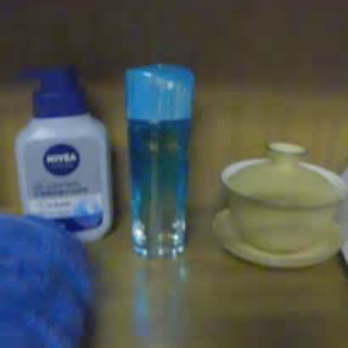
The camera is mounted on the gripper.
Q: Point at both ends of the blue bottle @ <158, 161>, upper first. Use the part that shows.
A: <159, 65> and <160, 257>
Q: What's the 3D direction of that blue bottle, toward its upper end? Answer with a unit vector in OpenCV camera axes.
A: (0.00, -0.89, -0.45)
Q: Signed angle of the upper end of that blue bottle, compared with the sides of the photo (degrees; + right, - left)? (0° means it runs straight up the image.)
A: 0
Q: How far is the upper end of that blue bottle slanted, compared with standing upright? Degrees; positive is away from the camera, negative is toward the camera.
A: -4
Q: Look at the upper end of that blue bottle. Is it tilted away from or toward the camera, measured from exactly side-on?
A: toward the camera
